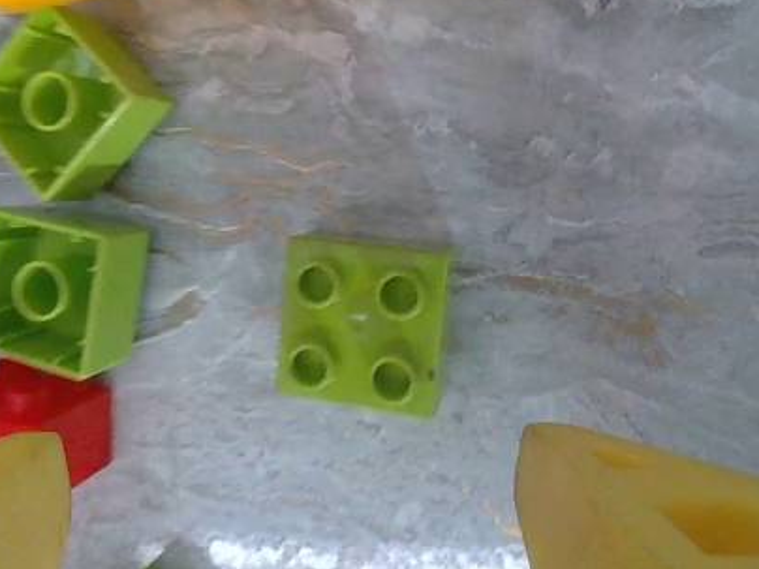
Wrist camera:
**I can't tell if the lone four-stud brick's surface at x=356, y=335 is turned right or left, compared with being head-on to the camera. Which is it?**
left

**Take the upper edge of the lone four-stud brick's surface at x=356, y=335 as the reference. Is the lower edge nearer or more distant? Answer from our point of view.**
more distant

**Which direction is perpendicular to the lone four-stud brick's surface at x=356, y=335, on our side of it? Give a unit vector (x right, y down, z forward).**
x=-0.18, y=0.11, z=-0.98

